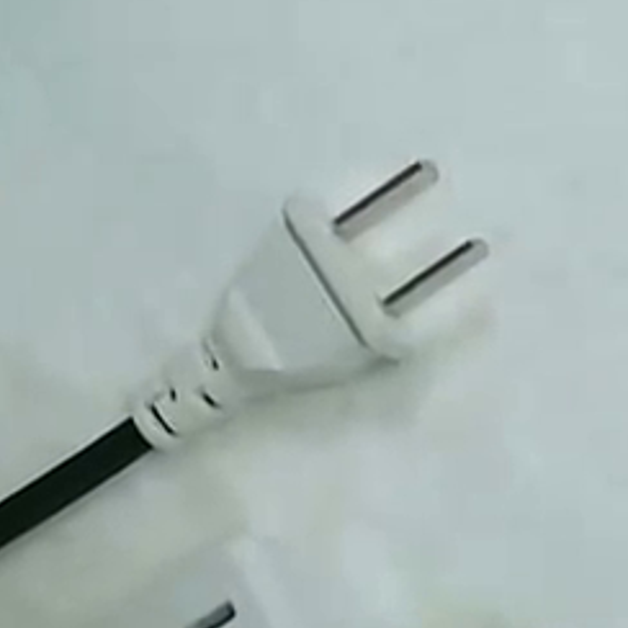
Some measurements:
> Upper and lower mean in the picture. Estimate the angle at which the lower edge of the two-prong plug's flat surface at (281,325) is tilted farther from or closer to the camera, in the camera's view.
Farther by 1 degree
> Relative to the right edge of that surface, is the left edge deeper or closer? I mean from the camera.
Deeper
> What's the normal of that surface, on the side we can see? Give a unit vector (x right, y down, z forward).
[-0.43, 0.01, -0.90]
